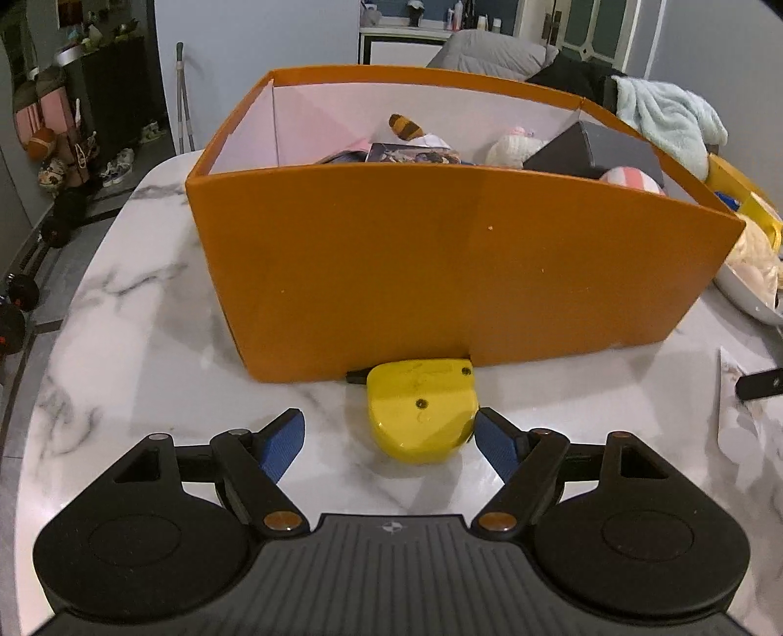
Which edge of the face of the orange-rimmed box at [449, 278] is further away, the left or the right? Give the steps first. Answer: Normal (right, down, forward): x=0.15, y=0.75, z=-0.65
Result: right
